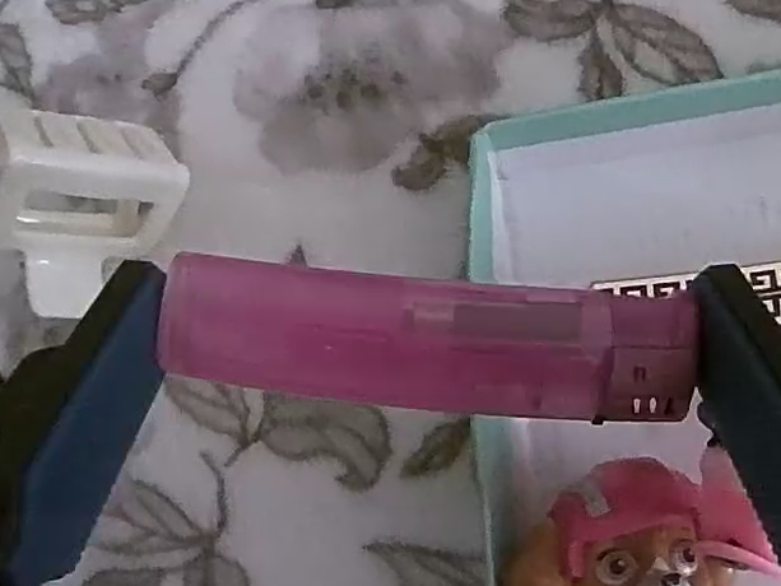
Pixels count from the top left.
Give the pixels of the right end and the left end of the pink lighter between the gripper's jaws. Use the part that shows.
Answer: <697, 369> and <161, 306>
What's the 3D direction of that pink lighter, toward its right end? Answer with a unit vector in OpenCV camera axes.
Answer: [0.99, 0.13, -0.07]
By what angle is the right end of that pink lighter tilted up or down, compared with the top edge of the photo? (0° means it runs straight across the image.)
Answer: 7 degrees down
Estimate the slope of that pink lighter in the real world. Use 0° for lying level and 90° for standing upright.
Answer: 9 degrees
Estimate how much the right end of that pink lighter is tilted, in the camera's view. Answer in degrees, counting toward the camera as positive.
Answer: 1
